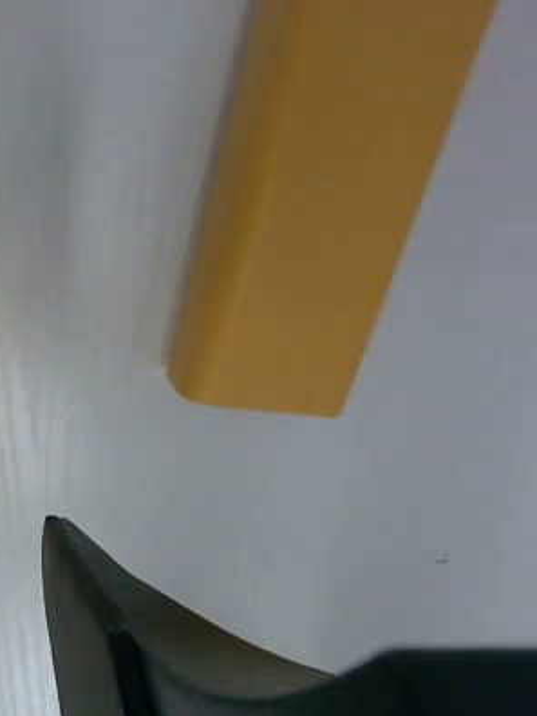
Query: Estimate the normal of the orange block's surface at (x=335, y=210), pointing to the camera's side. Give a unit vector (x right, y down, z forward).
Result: x=0.33, y=0.36, z=-0.87
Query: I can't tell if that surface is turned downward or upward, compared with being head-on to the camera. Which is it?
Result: downward
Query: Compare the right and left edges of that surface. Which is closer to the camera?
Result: the left edge
